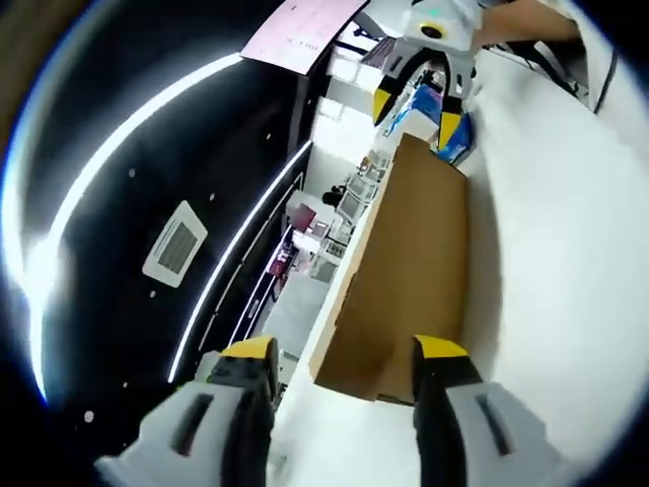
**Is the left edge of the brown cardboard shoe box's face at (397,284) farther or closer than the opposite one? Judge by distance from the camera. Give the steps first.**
Normal (right, down, forward): [0.28, -0.37, -0.88]
Result: Closer

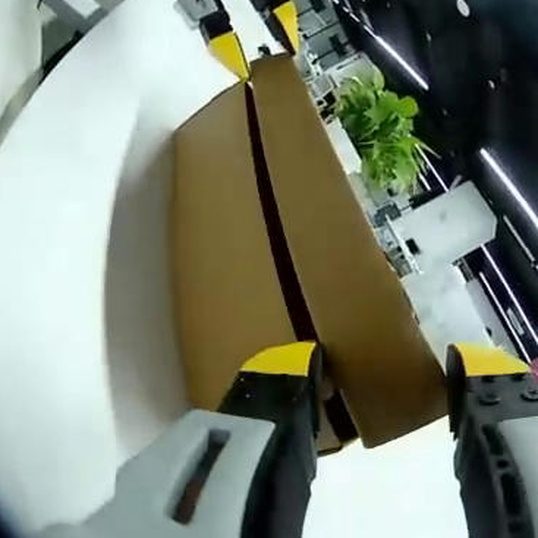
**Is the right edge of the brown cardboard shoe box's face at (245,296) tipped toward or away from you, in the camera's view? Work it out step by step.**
Normal (right, down, forward): [-0.64, -0.25, -0.72]
Result: Toward

